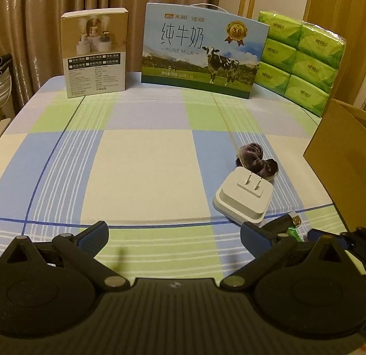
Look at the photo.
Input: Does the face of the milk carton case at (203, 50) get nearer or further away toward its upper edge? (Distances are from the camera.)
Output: nearer
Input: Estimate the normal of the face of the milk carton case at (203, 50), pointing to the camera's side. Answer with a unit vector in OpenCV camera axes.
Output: [-0.04, 0.73, -0.69]
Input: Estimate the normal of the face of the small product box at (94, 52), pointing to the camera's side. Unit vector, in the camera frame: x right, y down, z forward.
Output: [0.36, 0.72, -0.59]
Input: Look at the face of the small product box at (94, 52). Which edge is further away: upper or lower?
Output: lower
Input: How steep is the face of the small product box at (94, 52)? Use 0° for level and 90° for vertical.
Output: 89 degrees
